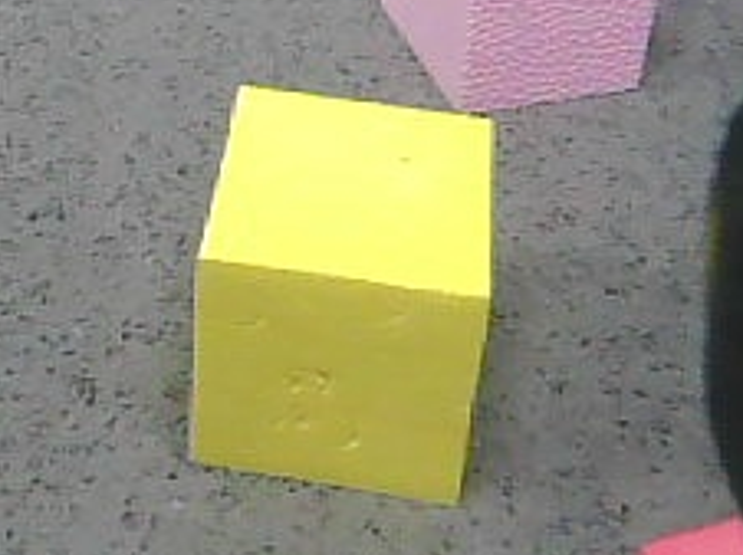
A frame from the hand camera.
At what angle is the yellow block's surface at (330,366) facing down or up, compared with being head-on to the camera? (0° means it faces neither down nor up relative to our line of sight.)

46 degrees down

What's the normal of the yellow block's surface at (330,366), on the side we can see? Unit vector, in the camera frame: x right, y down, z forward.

(-0.09, 0.68, -0.73)

